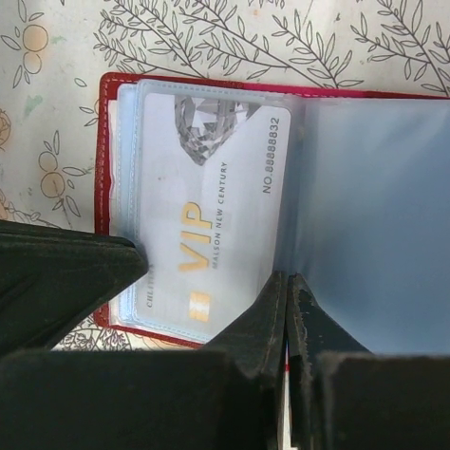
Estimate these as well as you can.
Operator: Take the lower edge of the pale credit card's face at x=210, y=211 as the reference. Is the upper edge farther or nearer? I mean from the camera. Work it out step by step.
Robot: Normal (right, down, forward): [-0.43, 0.17, -0.88]
Result: nearer
